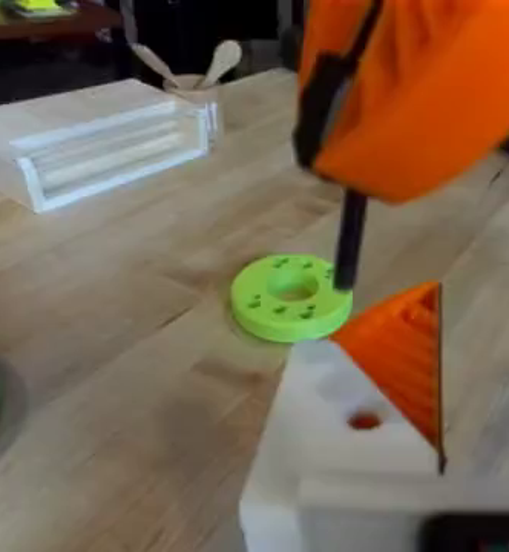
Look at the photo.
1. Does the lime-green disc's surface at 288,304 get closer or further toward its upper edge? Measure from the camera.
Further
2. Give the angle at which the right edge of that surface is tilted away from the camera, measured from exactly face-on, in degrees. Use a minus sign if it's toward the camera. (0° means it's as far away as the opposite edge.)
-6
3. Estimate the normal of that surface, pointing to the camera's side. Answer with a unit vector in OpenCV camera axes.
(-0.09, -0.80, -0.59)
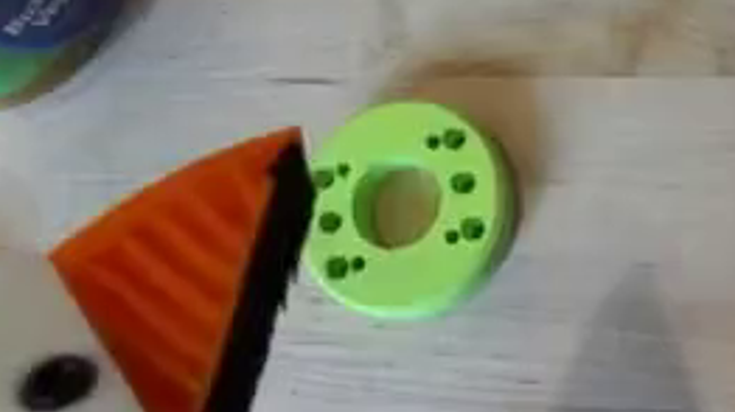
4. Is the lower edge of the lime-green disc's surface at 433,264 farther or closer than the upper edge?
Closer
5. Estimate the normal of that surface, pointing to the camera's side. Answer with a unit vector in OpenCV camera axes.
(-0.37, -0.27, -0.89)
